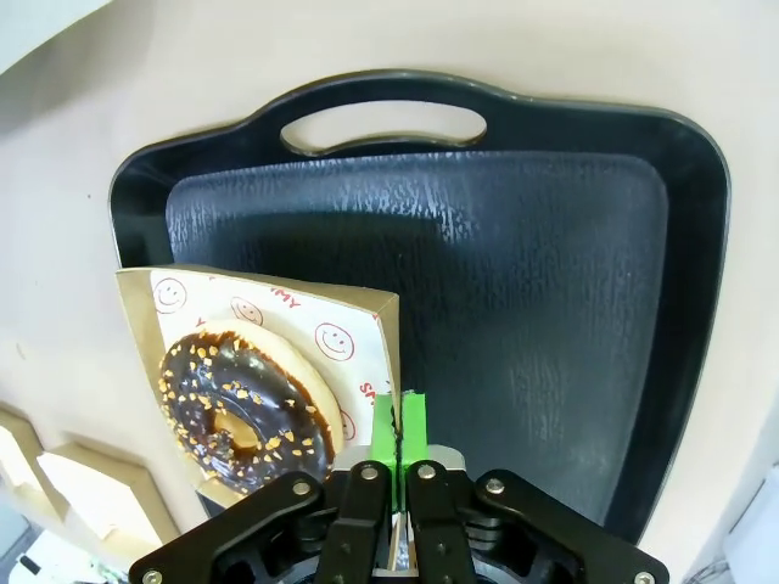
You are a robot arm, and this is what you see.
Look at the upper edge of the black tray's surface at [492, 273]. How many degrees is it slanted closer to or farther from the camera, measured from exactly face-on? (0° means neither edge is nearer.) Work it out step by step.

Normal (right, down, forward): x=-0.19, y=0.35, z=-0.92
Result: Closer by 18°

